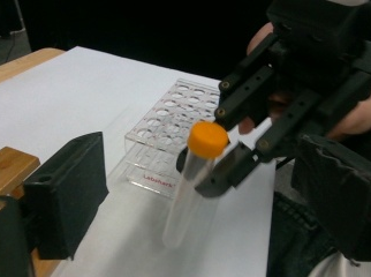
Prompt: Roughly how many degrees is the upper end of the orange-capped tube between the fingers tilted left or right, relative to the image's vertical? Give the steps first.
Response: Ends: upper <213, 122>; lower <170, 248>
Result: Right by 19 degrees.

